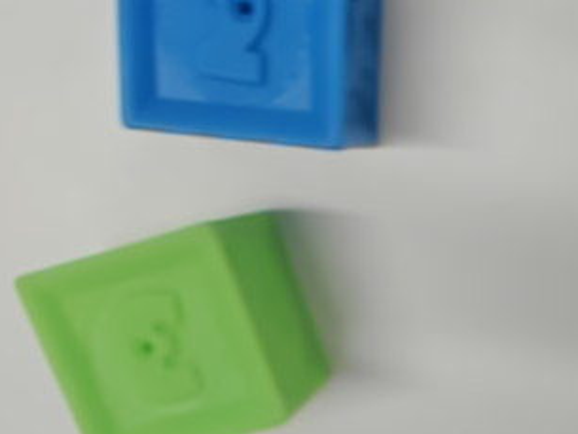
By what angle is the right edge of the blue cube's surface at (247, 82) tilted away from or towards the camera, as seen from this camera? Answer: towards the camera by 20°
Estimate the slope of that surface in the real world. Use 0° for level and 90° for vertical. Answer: 2°
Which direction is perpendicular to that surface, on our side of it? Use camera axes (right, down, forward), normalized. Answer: [-0.31, 0.06, -0.95]
